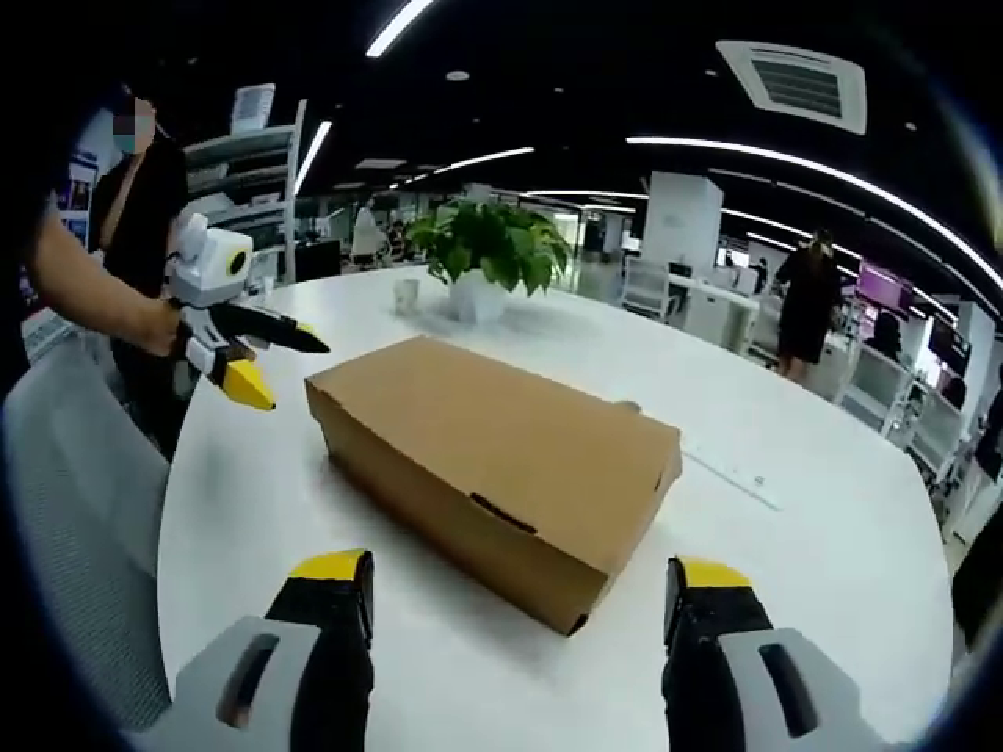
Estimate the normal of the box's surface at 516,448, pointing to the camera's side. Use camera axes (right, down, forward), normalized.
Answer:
[0.06, -0.90, -0.42]
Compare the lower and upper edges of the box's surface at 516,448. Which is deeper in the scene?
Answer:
the upper edge
